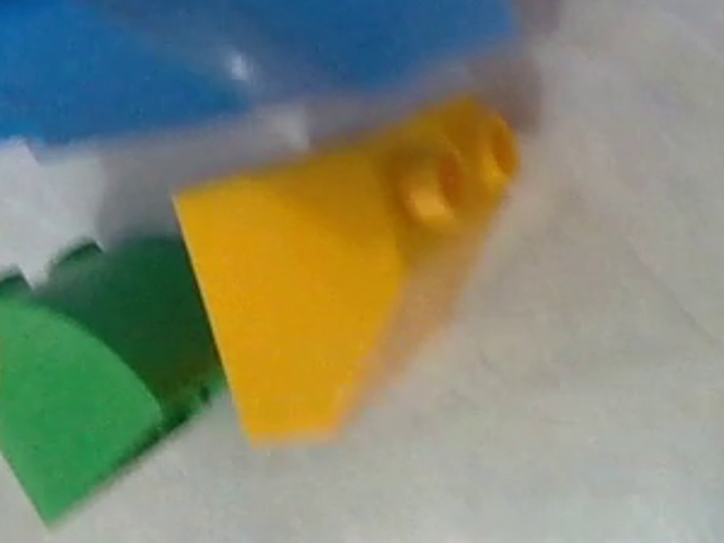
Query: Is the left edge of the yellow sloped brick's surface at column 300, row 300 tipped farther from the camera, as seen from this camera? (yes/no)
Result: yes
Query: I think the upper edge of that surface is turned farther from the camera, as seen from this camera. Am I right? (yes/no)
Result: no
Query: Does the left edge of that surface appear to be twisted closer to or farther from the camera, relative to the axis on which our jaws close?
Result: farther from the camera
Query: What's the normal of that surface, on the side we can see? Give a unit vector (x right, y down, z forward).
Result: (-0.45, 0.32, -0.83)
